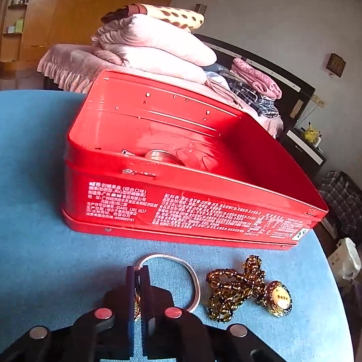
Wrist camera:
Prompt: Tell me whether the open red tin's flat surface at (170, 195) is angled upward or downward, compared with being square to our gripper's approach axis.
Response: down

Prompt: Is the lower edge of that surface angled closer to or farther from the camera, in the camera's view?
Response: farther

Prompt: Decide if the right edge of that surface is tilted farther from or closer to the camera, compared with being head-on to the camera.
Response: farther

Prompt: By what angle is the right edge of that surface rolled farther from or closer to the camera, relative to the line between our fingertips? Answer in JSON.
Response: {"direction": "farther", "degrees": 2}

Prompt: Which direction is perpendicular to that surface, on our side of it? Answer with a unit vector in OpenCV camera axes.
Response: x=0.19, y=0.64, z=-0.74

